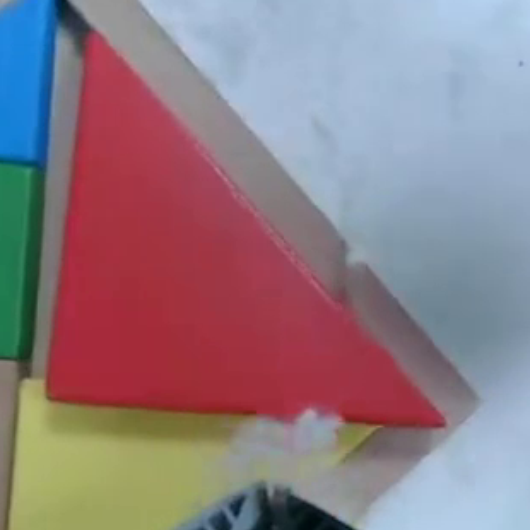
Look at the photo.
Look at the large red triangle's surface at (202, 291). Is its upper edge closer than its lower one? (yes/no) no
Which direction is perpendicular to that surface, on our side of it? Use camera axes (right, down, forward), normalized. x=0.06, y=-0.17, z=-0.98
